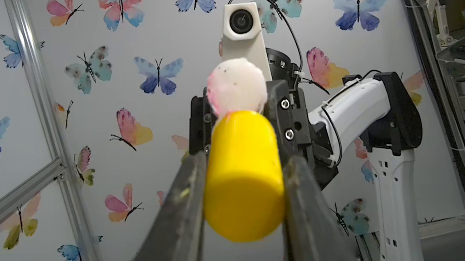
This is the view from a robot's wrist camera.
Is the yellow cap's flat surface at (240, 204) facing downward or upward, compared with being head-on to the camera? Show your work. Normal (right, down, forward): [0.04, 0.48, -0.87]
Result: downward
